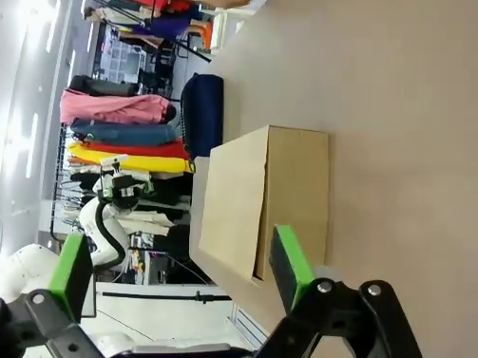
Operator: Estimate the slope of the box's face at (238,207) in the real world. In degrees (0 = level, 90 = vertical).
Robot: 1°.
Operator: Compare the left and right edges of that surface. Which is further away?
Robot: The left edge.
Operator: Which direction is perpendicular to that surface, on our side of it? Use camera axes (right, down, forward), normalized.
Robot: [-0.93, -0.07, -0.36]
